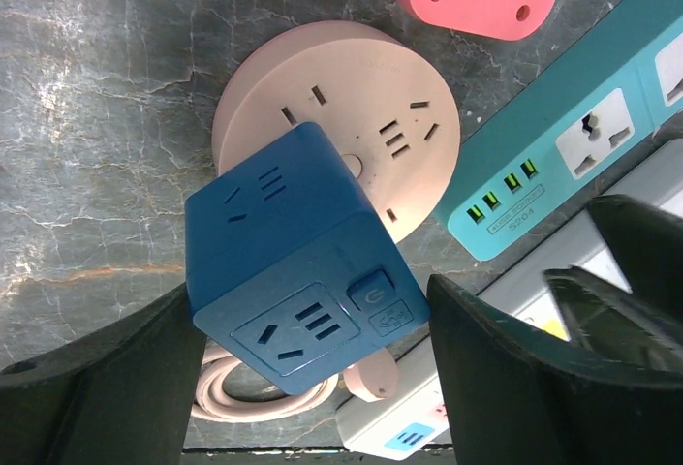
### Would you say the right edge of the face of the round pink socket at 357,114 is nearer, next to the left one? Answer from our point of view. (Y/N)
N

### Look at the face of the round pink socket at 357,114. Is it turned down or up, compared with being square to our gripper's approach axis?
up

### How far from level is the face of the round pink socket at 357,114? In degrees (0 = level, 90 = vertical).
1°

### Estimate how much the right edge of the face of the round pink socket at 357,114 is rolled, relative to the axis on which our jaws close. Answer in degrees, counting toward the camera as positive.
-15

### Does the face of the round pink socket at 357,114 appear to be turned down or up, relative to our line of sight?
down

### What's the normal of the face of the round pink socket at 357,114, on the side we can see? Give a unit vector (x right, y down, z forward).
(0.30, 0.57, -0.77)

